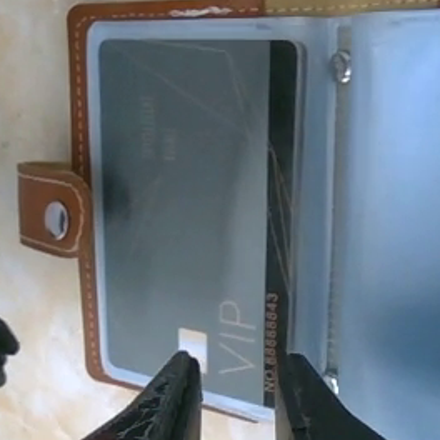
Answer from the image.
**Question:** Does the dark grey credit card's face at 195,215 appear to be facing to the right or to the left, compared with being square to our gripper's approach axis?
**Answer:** Left

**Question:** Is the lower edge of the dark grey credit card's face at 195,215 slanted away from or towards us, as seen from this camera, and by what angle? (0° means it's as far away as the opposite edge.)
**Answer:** 10° away

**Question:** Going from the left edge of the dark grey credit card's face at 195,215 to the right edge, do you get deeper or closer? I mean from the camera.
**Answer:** Closer

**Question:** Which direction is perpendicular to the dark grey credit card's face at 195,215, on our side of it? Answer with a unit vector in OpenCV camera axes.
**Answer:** x=-0.53, y=0.15, z=-0.83

